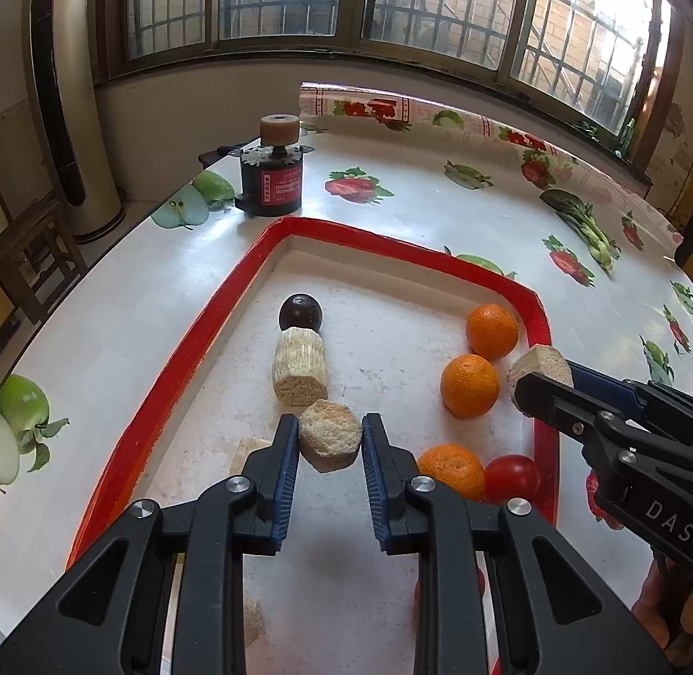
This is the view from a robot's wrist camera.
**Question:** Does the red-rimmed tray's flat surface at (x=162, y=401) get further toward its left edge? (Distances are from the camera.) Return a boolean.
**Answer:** False

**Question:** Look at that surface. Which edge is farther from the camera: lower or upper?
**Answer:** The lower edge

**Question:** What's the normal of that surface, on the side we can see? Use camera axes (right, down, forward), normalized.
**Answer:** (0.96, 0.15, -0.25)

